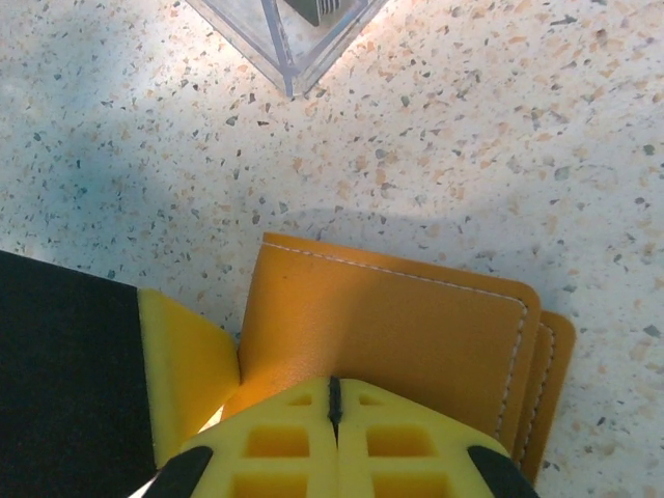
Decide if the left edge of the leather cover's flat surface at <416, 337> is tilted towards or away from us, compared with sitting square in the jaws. away
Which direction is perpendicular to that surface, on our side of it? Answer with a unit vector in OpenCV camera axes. (-0.32, 0.04, -0.95)
